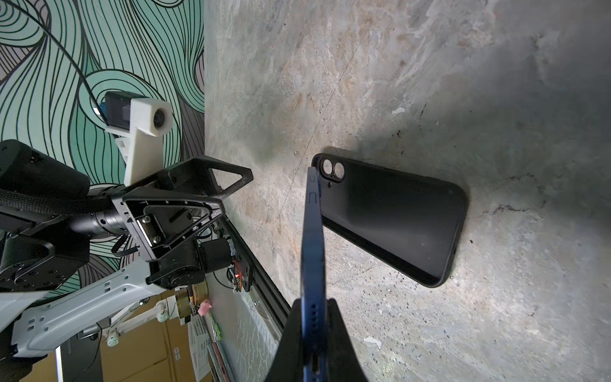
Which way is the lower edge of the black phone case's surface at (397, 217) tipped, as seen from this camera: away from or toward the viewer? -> away
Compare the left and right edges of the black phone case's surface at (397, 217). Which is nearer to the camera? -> right
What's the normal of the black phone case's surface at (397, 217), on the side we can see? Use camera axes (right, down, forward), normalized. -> (-0.79, 0.12, -0.60)
